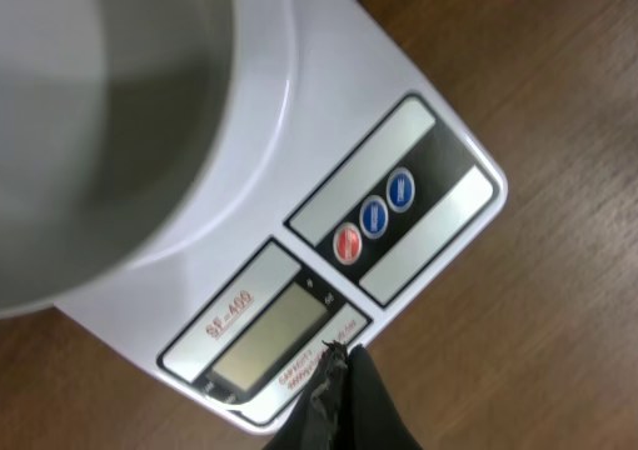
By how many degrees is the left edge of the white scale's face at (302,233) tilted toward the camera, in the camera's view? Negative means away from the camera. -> 3
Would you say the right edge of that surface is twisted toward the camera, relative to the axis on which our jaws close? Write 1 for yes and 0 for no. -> 0
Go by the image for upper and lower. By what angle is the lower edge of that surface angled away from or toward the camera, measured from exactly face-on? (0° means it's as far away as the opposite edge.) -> 16° away from the camera
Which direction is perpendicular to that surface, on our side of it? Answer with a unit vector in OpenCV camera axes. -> (0.09, 0.26, -0.96)
